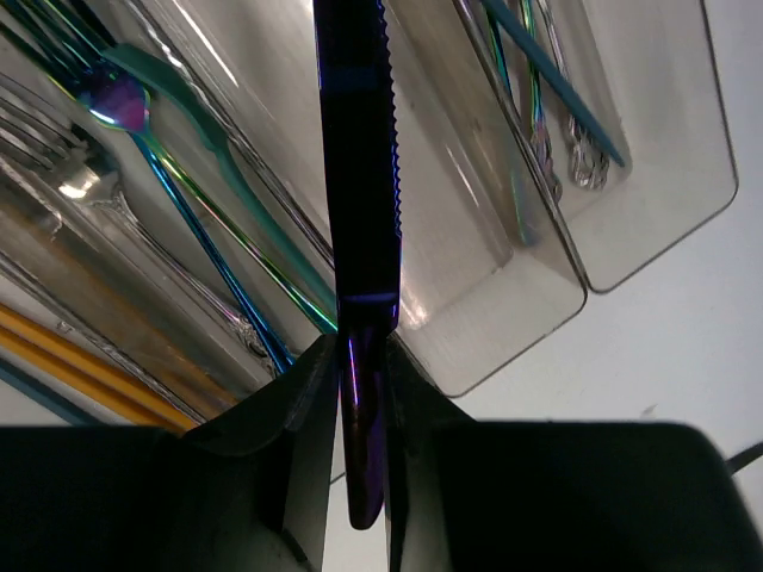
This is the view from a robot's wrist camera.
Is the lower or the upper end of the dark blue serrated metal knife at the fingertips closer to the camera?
the upper end
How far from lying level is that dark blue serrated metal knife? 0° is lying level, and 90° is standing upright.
6 degrees
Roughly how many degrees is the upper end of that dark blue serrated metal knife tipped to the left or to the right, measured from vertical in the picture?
0 degrees
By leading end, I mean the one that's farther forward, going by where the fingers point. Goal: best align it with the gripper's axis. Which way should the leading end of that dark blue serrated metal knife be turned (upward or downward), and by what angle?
turn it 58 degrees downward
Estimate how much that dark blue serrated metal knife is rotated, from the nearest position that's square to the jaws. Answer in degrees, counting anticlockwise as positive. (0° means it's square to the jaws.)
0
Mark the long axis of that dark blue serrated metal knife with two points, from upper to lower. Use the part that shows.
(362, 0) and (363, 528)
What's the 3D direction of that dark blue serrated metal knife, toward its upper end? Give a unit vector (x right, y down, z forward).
x=0.01, y=-0.95, z=-0.30
